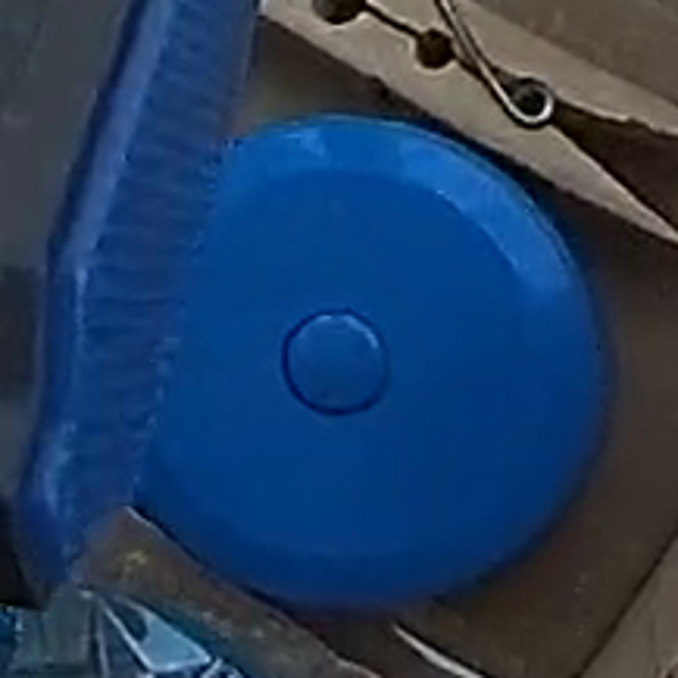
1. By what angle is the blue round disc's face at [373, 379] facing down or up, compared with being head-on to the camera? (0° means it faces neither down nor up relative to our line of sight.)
2 degrees down
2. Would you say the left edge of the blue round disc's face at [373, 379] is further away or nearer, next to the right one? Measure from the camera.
further away
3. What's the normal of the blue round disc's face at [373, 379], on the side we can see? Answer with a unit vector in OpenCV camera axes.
x=-0.23, y=0.01, z=-0.97
